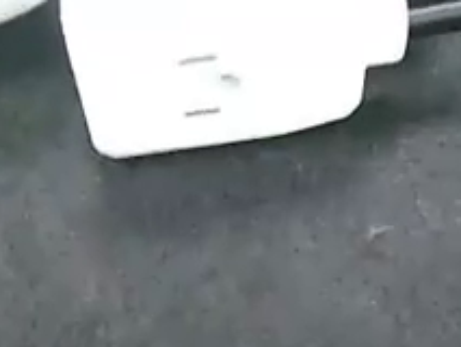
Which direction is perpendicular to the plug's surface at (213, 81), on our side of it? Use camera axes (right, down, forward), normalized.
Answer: [0.15, 0.74, -0.66]
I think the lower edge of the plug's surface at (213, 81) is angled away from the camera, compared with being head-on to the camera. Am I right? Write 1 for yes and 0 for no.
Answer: 1
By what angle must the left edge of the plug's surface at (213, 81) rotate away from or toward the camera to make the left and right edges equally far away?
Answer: Turn it 11 degrees away from the camera
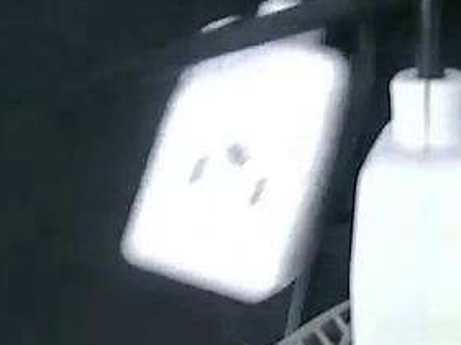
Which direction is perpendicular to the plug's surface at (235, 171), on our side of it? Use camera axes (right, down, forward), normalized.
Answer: [-0.33, 0.02, -0.94]
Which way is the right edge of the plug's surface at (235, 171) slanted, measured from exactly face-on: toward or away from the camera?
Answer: Toward the camera
